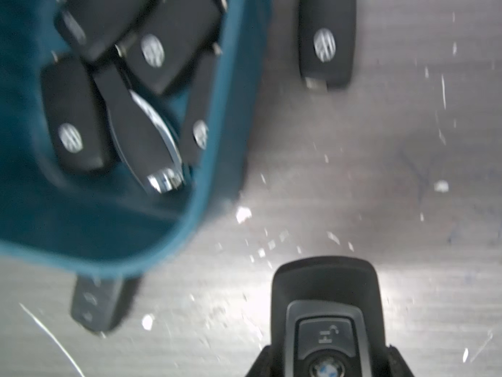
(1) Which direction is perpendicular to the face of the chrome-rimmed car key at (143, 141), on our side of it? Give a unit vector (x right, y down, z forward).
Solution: [-0.33, -0.04, -0.94]
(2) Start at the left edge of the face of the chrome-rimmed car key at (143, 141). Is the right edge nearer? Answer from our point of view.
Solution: yes
